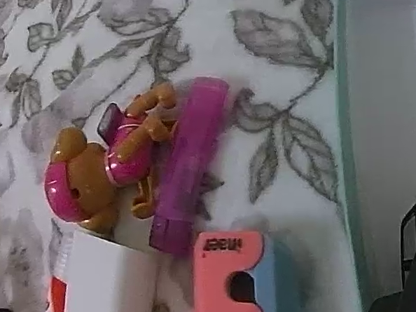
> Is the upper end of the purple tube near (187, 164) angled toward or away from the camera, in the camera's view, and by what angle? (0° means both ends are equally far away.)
13° away
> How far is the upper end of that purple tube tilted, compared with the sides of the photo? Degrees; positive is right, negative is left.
15
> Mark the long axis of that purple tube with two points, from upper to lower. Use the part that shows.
(214, 77) and (168, 253)
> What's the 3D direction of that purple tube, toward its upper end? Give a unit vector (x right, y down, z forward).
x=0.27, y=-0.93, z=0.24
